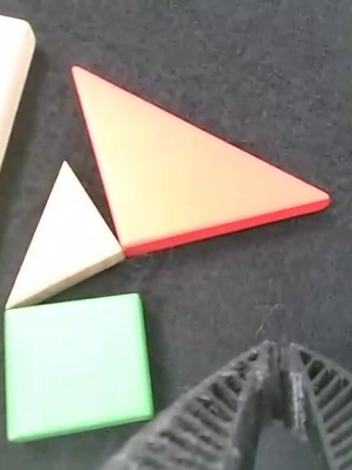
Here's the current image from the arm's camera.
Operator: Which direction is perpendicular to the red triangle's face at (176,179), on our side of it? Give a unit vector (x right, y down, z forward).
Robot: (-0.05, -0.38, -0.92)
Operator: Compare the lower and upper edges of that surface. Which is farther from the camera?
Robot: The upper edge
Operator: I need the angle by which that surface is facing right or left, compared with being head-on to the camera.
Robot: Left by 3°
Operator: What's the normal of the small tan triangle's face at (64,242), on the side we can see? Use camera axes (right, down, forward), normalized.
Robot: (-0.02, -0.40, -0.92)
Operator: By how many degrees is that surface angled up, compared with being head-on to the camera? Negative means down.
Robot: 23
